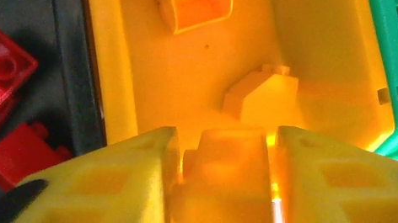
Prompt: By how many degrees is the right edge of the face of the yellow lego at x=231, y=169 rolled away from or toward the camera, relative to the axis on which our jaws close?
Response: toward by 2°

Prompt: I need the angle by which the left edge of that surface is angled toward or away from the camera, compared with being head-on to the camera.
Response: away by 3°

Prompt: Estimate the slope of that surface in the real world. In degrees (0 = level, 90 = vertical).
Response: 72°

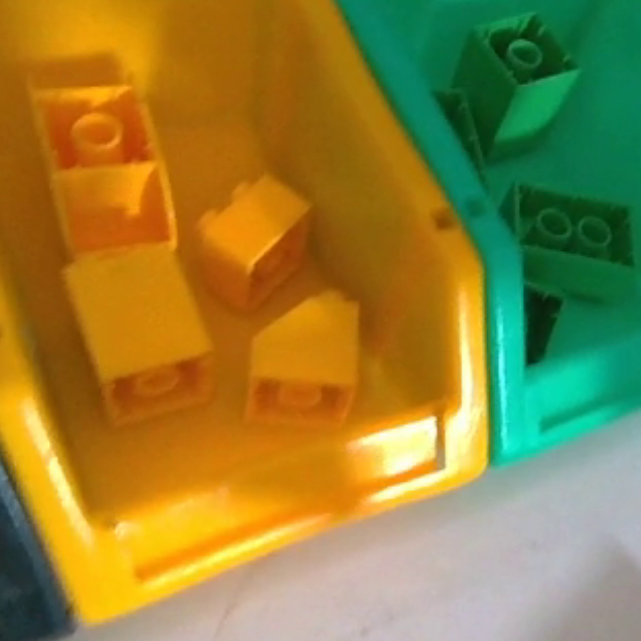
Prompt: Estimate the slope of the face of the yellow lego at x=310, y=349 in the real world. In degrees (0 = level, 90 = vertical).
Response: 2°

